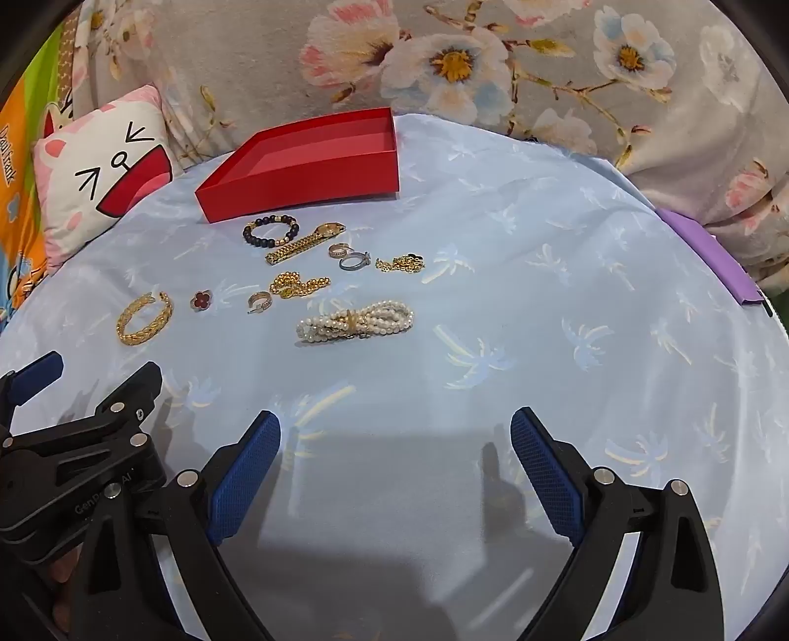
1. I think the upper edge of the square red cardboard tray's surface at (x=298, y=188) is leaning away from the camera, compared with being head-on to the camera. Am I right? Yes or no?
No
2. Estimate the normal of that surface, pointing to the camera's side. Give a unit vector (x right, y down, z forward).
(0.04, 0.80, -0.60)
